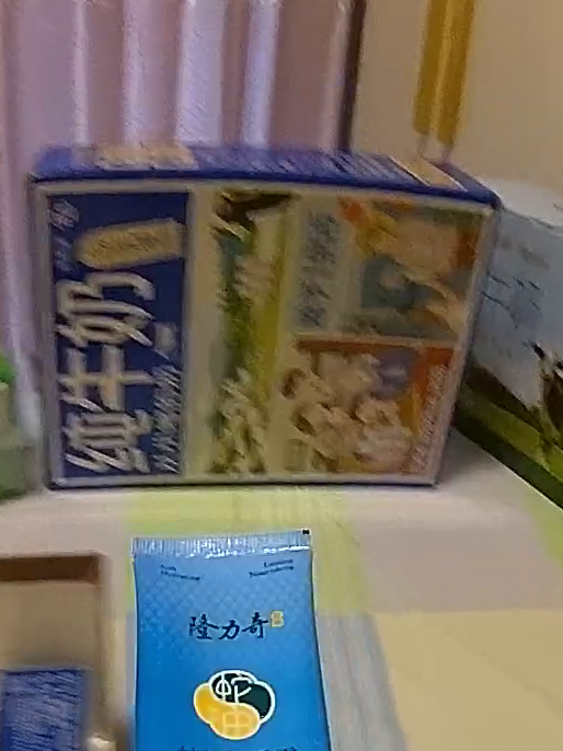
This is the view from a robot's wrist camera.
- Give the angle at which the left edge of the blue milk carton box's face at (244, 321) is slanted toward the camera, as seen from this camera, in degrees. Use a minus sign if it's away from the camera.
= 8
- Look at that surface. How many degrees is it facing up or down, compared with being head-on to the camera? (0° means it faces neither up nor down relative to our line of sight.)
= down by 23 degrees
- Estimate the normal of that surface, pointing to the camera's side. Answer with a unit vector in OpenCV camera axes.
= x=0.16, y=0.46, z=-0.88
